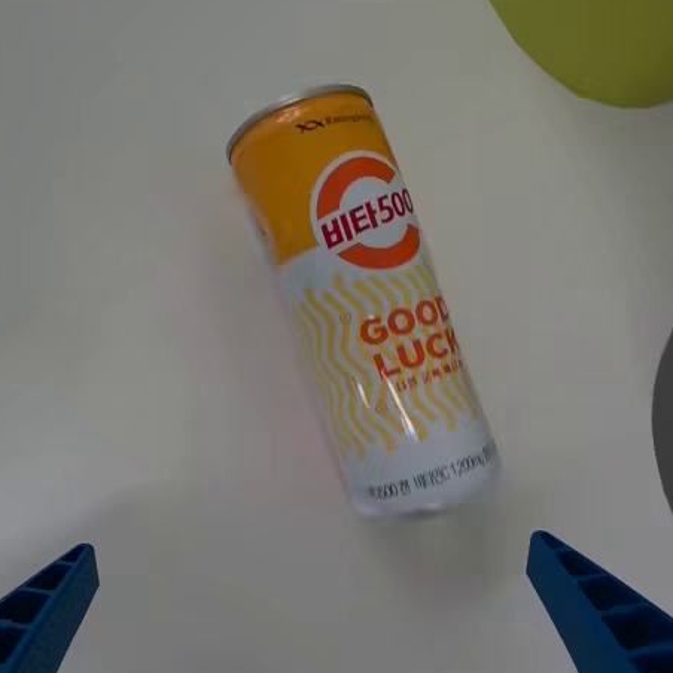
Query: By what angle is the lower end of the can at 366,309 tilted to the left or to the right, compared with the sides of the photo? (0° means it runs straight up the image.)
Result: Right by 18 deg
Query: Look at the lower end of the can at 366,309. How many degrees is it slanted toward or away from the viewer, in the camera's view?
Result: Toward by 5 deg
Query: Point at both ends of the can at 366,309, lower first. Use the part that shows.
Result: 431,512 and 296,93
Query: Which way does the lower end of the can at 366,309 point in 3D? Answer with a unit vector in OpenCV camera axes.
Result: x=0.31, y=0.95, z=-0.05
